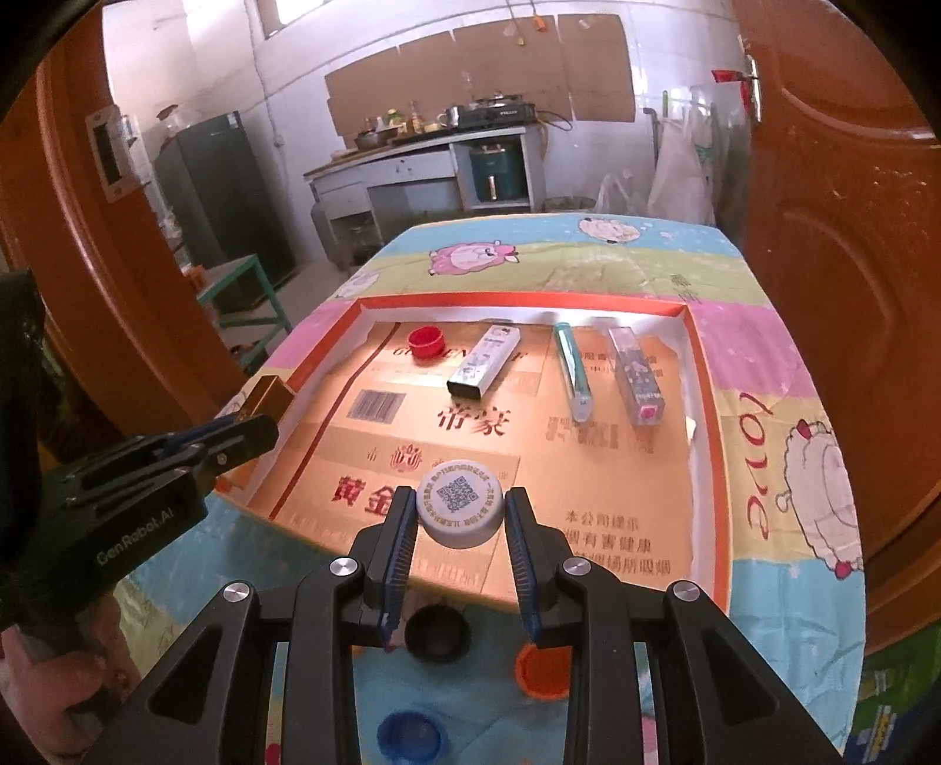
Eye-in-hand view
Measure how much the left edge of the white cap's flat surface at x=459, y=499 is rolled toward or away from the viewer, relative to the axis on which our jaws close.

away from the viewer by 6°

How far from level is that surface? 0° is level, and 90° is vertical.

6°

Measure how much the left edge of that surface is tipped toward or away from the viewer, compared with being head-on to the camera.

away from the viewer by 7°

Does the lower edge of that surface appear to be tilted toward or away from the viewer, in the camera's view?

toward the viewer

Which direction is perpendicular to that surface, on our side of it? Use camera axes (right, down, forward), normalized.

x=-0.08, y=-0.71, z=-0.70

